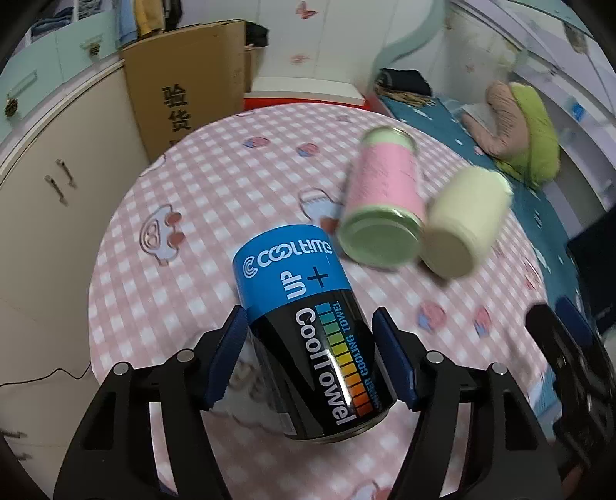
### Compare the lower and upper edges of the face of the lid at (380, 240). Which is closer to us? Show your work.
Normal (right, down, forward): (-0.26, 0.78, -0.57)
Result: Upper.

